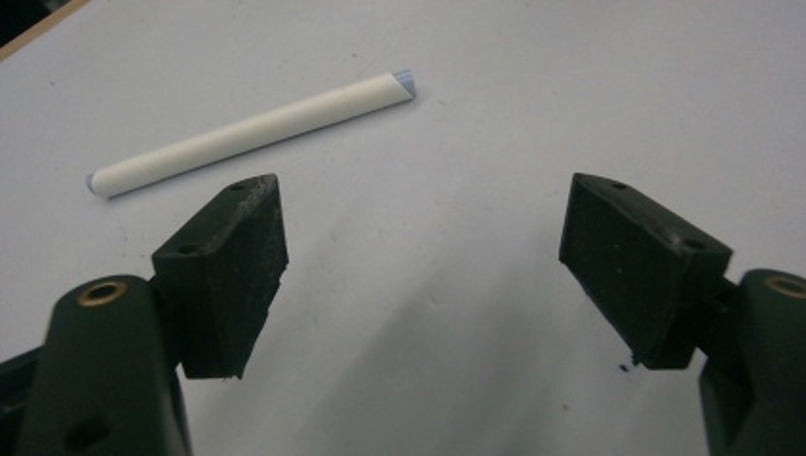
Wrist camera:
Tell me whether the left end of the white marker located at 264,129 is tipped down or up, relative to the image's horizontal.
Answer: Down.
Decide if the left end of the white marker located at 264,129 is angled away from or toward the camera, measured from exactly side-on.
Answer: Away.
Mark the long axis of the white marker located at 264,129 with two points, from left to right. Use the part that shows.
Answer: 89,187 and 413,80
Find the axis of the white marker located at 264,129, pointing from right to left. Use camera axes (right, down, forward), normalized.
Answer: (-0.96, 0.28, 0.08)
